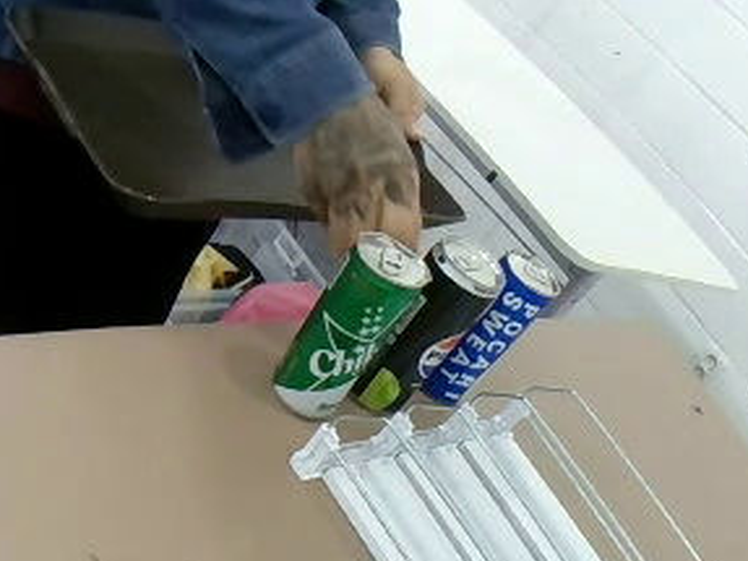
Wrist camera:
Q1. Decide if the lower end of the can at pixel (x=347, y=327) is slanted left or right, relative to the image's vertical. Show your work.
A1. Ends: lower (x=291, y=409); upper (x=404, y=245)
Result: left

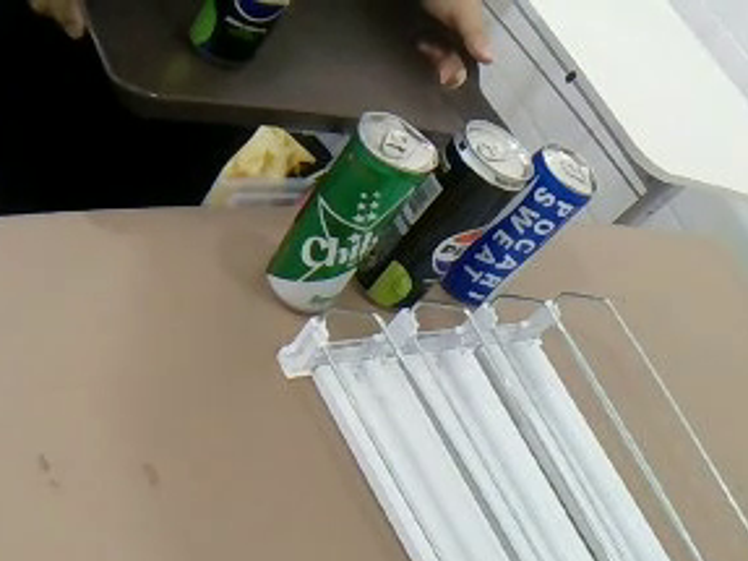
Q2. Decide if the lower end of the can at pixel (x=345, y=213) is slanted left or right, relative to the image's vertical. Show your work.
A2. Ends: lower (x=285, y=303); upper (x=409, y=125)
Result: left

